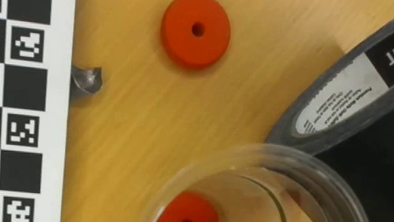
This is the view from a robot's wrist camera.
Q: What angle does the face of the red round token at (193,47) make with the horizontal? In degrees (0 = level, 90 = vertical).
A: 0°.
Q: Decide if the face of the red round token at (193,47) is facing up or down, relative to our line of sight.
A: Up.
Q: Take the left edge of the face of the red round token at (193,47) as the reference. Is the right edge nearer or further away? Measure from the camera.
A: Further away.
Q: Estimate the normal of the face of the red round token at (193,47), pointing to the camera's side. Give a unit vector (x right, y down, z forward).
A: (0.24, -0.09, -0.97)
